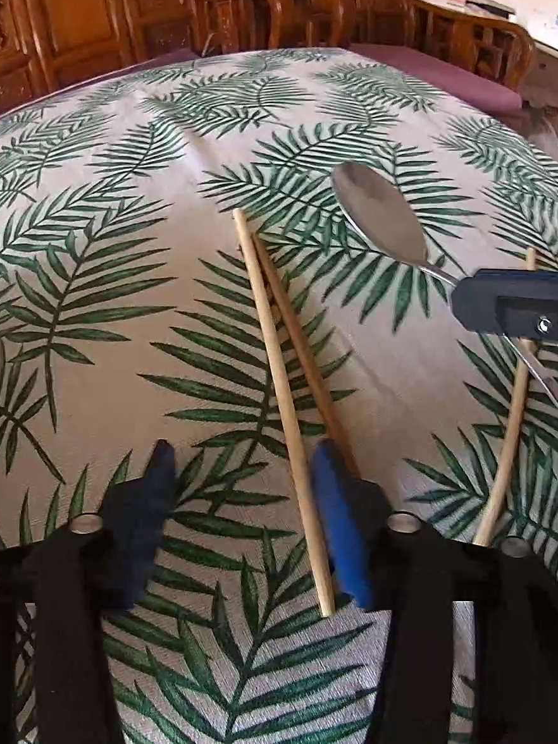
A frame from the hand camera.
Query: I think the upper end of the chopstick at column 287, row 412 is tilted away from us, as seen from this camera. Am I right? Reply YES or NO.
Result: YES
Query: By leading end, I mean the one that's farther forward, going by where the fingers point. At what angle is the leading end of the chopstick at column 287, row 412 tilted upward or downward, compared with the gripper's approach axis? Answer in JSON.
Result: {"direction": "up", "degrees": 41}
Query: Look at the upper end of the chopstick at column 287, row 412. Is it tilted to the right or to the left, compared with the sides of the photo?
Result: Left.
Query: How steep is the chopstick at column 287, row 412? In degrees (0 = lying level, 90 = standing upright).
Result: 1°.
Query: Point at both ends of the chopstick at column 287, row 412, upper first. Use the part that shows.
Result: column 239, row 208 and column 328, row 616
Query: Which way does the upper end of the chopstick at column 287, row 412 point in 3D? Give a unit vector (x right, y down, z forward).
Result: [-0.19, -0.85, 0.49]
